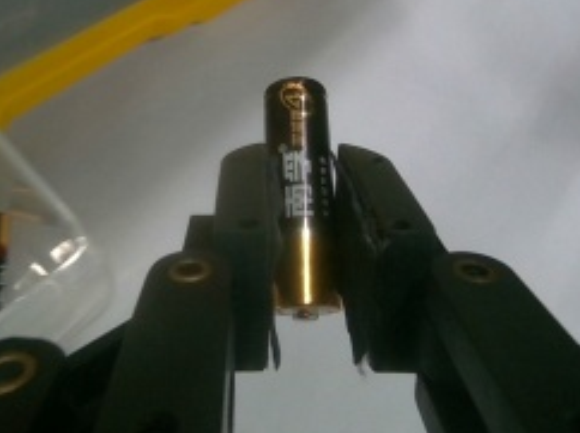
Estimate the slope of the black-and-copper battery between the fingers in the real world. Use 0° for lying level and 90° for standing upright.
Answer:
9 degrees
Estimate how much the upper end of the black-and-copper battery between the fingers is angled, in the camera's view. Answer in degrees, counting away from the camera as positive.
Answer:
13
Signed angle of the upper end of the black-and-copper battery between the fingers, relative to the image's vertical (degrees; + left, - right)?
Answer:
3
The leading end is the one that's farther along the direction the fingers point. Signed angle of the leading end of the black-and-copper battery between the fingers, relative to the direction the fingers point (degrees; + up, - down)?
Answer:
56
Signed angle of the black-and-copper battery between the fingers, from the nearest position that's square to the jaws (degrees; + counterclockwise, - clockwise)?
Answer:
2
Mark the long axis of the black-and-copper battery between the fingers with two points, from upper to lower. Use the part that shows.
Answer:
<297, 77> and <311, 319>
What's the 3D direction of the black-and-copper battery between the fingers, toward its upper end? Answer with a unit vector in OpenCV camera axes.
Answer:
(-0.04, -0.98, 0.17)
